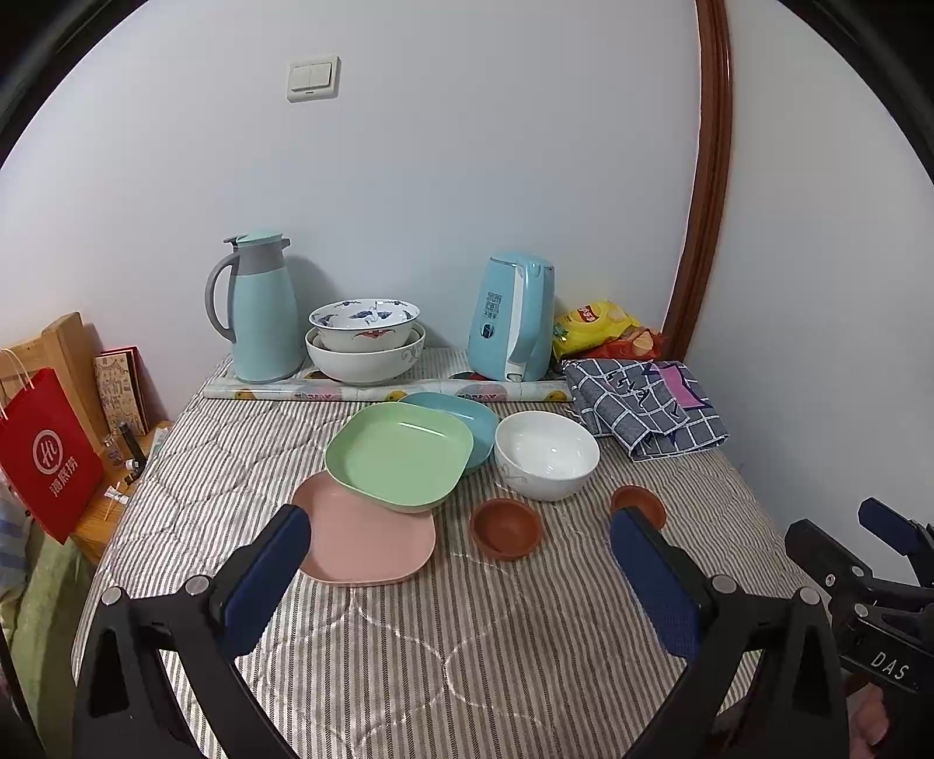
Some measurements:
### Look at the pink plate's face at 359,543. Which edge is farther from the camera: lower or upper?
upper

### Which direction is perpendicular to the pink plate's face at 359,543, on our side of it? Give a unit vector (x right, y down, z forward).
x=0.07, y=-0.82, z=-0.57

